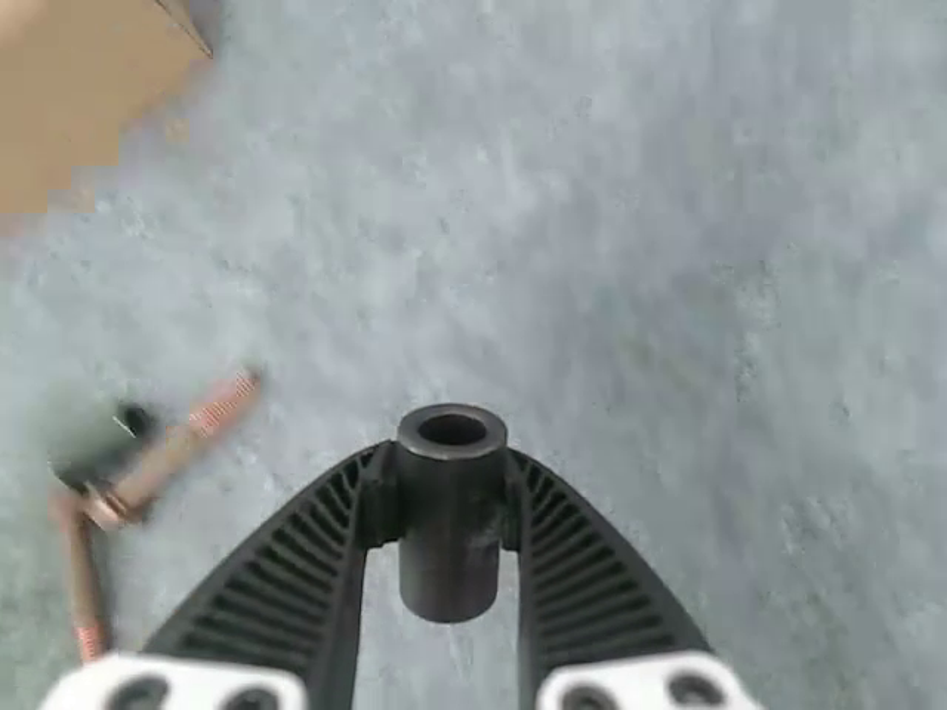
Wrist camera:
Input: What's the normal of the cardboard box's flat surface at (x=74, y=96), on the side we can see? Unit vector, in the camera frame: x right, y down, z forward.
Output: [0.47, 0.80, -0.37]
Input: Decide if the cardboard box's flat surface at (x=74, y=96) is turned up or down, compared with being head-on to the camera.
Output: Down.
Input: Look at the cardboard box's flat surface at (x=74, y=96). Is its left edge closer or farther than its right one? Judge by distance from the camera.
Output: Closer.
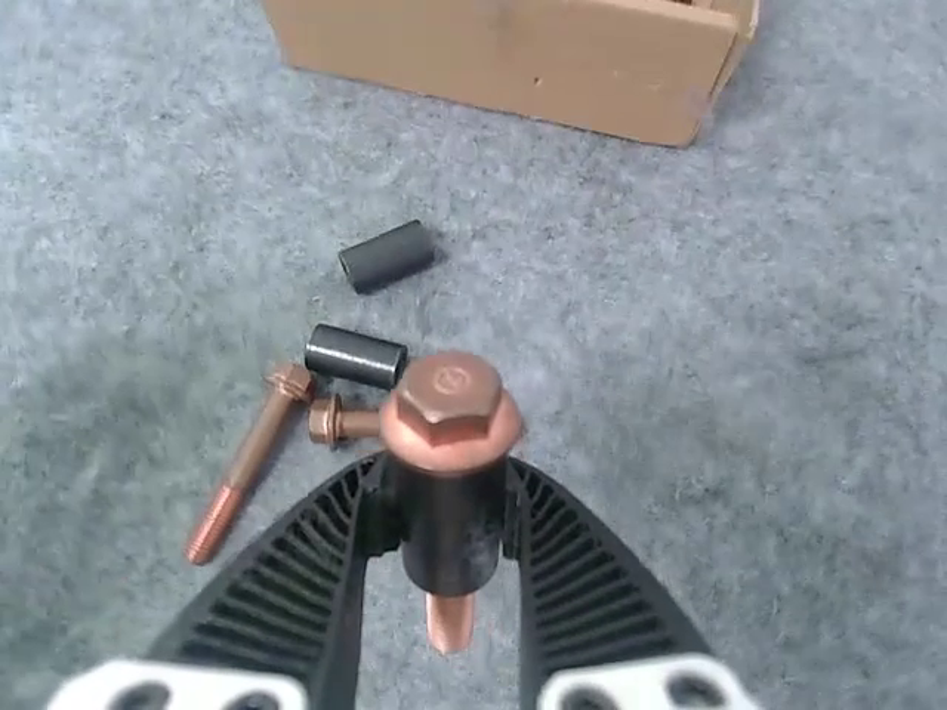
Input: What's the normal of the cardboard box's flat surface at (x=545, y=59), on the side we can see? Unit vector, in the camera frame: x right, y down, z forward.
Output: [-0.26, 0.91, -0.32]
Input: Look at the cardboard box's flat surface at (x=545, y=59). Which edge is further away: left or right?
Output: Left.
